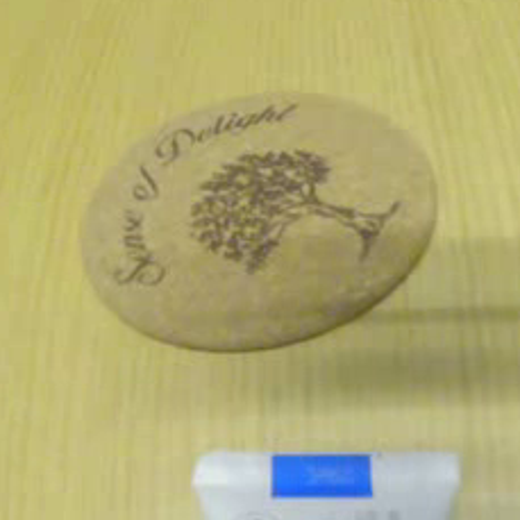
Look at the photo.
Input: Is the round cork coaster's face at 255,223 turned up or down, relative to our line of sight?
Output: up
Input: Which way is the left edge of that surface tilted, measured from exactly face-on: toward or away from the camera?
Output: away
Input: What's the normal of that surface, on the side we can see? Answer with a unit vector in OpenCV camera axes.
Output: (-0.22, -0.53, -0.82)
